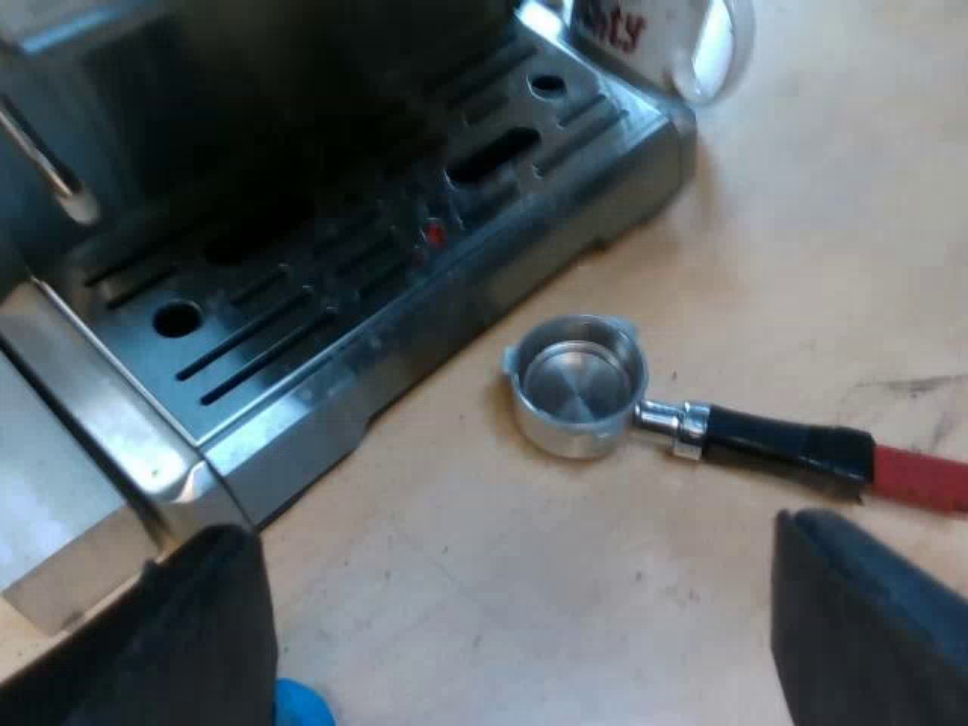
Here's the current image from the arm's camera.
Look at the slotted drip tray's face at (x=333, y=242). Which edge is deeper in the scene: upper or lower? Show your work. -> Normal (right, down, forward): x=0.05, y=-0.57, z=-0.82
Result: The upper edge
